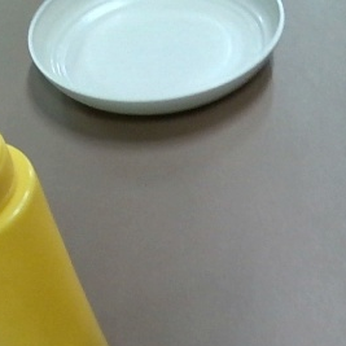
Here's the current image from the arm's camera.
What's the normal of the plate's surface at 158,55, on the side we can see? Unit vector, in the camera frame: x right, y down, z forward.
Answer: [-0.08, -0.72, -0.69]
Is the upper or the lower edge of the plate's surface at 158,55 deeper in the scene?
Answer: The upper edge
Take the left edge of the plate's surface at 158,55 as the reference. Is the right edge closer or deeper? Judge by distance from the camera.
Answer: Closer
